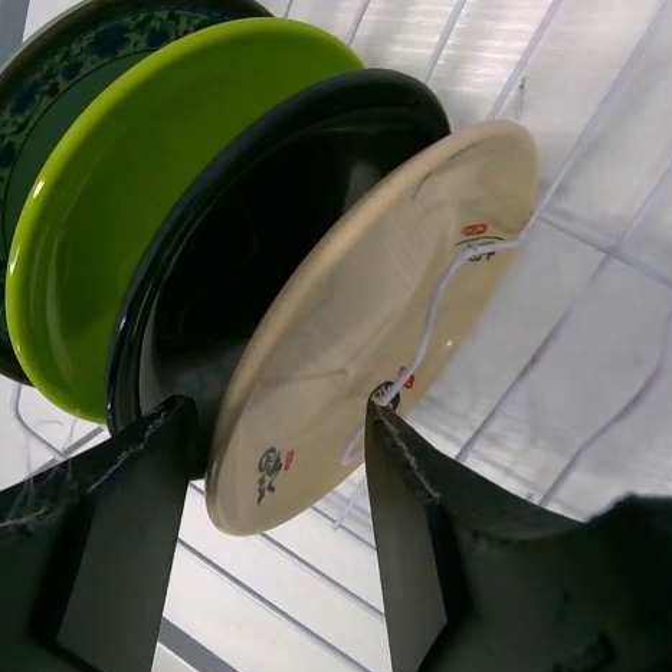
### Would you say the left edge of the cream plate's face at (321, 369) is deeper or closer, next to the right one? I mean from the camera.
Closer

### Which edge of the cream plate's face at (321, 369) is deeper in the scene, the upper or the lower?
The lower edge

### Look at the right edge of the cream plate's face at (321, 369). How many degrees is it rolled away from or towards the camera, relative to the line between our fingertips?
Away from the camera by 46 degrees

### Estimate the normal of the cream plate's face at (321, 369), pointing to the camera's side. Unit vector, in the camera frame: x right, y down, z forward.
x=0.74, y=0.54, z=-0.40

